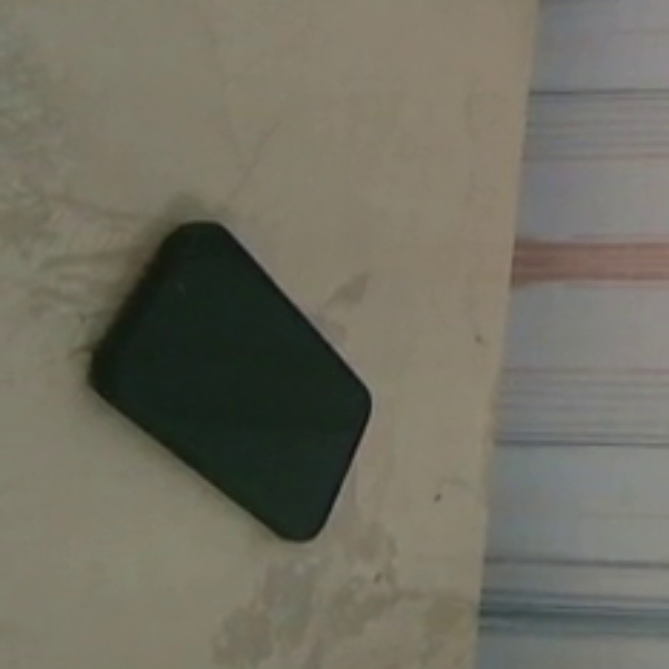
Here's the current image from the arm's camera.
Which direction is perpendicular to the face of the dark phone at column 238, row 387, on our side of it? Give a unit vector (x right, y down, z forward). (0.82, 0.08, -0.57)
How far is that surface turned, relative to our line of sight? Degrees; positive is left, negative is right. -52
